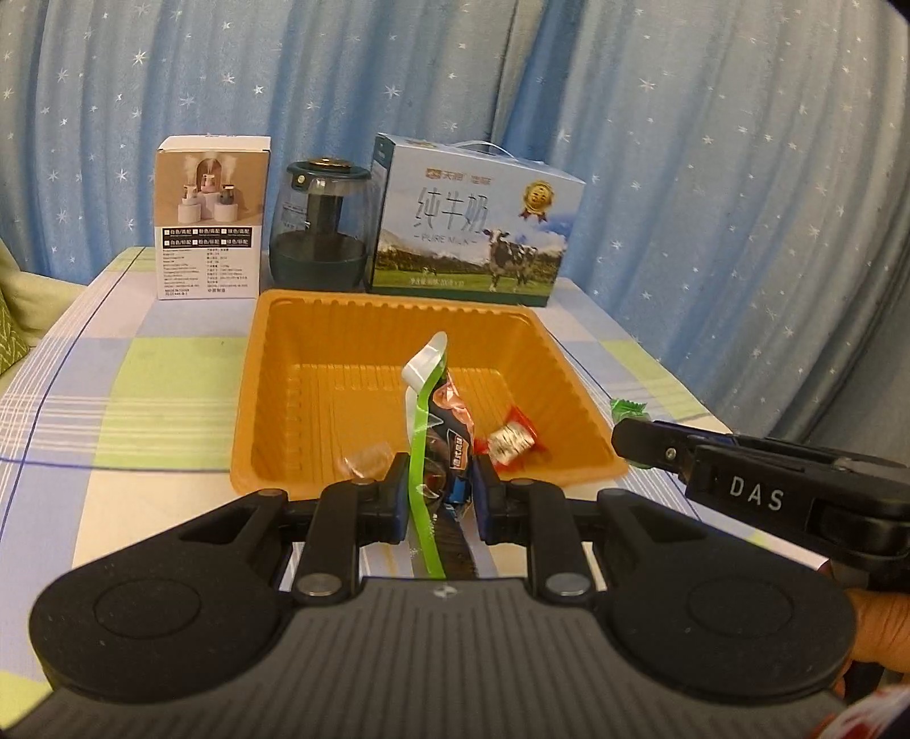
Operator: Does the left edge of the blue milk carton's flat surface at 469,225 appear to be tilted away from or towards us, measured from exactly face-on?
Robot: Towards
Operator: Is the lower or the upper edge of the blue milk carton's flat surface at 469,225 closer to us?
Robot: The upper edge
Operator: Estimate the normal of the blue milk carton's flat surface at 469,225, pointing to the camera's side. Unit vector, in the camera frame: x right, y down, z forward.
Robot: (0.33, 0.57, -0.75)
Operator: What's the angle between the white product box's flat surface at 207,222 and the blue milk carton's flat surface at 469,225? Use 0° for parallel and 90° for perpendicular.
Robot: 4 degrees
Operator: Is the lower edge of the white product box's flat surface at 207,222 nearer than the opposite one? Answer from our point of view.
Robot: No
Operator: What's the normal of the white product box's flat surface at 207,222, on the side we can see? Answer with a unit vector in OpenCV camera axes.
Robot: (0.39, 0.57, -0.72)
